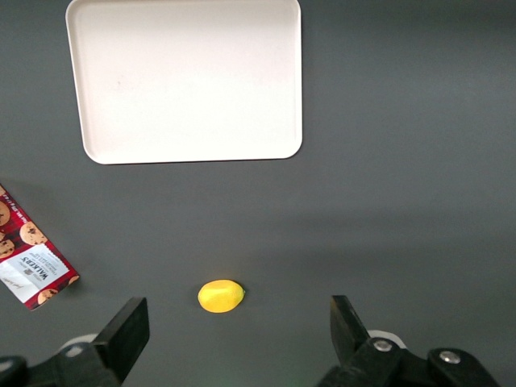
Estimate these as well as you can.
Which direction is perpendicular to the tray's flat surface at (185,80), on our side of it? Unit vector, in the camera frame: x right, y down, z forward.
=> x=-0.01, y=0.18, z=-0.98
